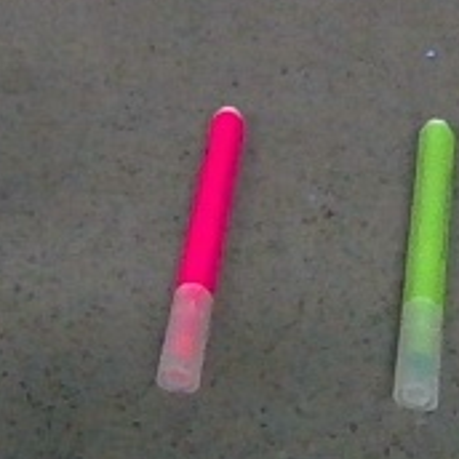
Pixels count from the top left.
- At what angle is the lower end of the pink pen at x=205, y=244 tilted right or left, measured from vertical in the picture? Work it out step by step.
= Ends: lower x=174, y=392; upper x=233, y=108
Result: 12° left
